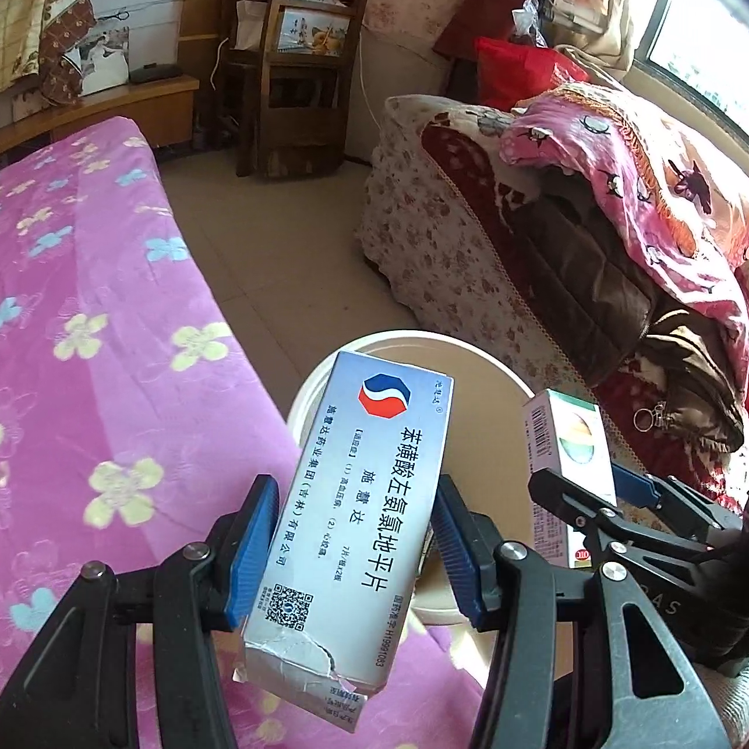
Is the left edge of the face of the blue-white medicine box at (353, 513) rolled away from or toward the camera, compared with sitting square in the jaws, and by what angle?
toward the camera by 2 degrees
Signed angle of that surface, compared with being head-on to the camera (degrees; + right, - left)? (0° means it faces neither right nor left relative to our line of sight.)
4
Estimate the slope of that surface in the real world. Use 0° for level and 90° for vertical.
9 degrees
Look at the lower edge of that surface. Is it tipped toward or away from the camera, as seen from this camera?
toward the camera
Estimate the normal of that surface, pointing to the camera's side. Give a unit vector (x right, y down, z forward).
x=0.12, y=-0.55, z=-0.83
